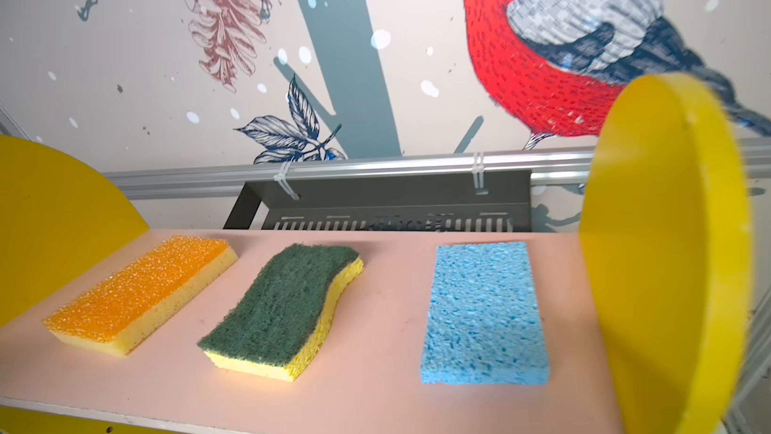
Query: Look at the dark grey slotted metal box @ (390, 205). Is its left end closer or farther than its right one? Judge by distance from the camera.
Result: farther
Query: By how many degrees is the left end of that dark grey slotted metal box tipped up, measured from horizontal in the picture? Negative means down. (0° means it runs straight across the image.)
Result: -1
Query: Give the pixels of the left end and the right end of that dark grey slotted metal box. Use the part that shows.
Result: (222, 207) and (532, 203)
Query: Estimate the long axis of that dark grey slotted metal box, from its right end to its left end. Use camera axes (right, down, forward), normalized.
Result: [-0.93, 0.02, 0.36]
